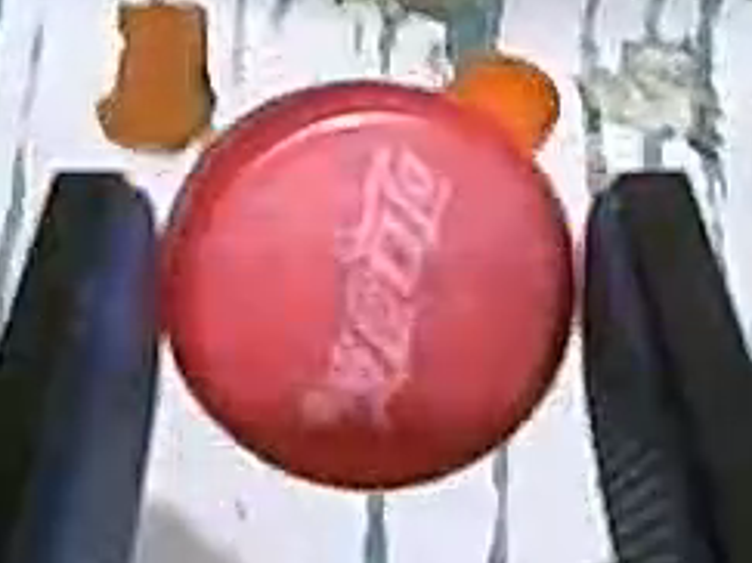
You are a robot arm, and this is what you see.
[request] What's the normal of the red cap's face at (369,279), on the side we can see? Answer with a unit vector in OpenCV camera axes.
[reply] (0.01, 0.13, -0.99)
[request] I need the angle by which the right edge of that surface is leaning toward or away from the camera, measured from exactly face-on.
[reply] Away from the camera by 1°.
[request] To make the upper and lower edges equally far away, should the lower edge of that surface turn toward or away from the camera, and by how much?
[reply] Turn it toward the camera by 7°.
